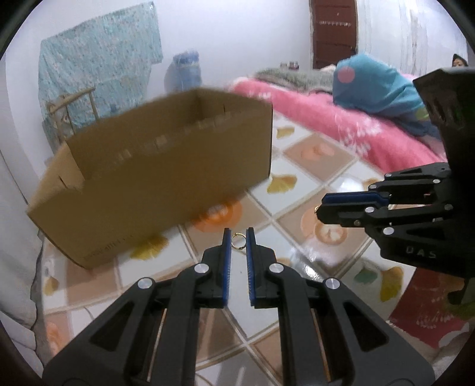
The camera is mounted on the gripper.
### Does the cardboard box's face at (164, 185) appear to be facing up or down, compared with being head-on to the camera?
down

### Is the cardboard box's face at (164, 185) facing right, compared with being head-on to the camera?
yes

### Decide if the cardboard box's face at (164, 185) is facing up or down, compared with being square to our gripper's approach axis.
down

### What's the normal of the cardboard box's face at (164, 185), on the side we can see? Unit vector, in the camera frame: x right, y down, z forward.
(0.56, 0.56, -0.61)

